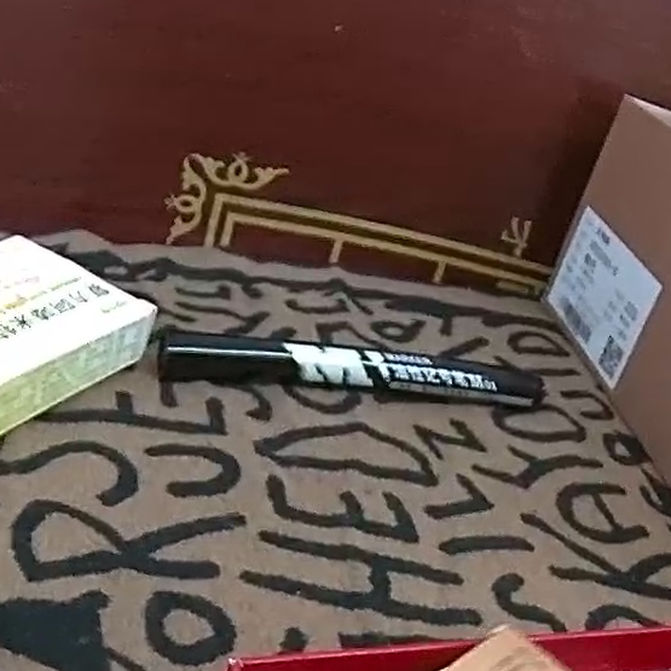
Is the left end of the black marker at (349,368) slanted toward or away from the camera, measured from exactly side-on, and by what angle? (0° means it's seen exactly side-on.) Toward by 22 deg
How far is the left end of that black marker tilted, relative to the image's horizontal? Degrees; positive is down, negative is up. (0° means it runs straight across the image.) -7
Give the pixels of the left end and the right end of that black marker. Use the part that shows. (156,351) and (542,395)
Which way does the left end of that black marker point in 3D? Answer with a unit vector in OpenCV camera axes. x=-0.93, y=-0.12, z=-0.34
